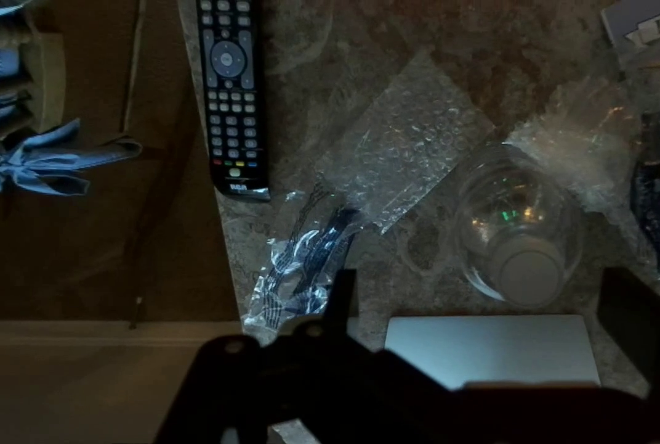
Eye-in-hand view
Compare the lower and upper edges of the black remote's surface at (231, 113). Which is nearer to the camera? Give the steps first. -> Normal (right, down, forward): x=-0.23, y=0.34, z=-0.91
Result: The upper edge.
